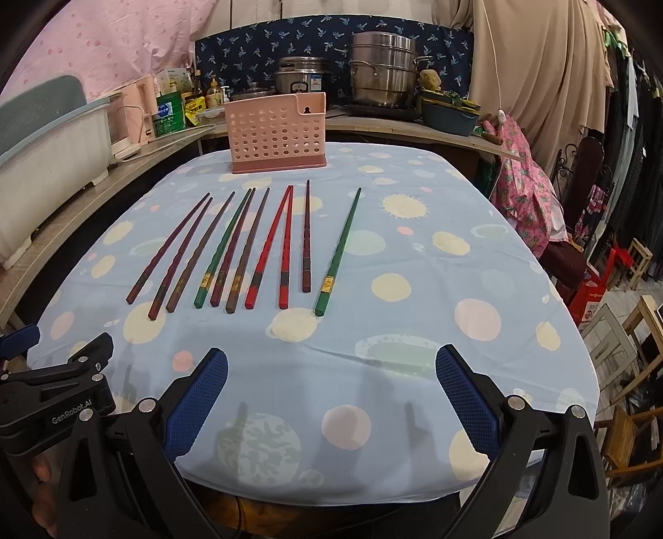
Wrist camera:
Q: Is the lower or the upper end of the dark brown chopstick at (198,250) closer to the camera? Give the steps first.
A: Ends: upper (234,191); lower (168,312)
Axis, lower to upper (right, down, forward): (-0.03, -0.67, 0.74)
Result: lower
